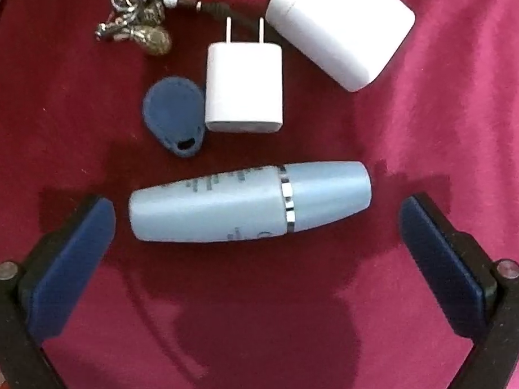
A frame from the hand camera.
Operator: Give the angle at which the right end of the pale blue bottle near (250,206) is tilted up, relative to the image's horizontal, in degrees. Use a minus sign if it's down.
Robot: 9
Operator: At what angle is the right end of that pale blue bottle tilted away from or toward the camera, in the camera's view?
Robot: 0 degrees
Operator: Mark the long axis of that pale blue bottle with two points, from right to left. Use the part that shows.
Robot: (370,182) and (129,221)
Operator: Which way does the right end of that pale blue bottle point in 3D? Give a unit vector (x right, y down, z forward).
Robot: x=0.99, y=-0.17, z=0.04
